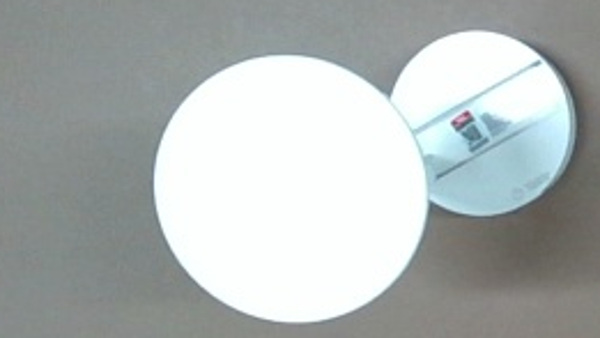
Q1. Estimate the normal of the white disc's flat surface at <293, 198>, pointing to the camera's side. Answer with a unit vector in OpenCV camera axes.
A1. x=-0.25, y=0.03, z=-0.97

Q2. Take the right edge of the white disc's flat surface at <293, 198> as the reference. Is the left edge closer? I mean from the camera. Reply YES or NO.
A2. NO

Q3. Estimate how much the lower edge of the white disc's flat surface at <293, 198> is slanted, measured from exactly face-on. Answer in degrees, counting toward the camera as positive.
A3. -4

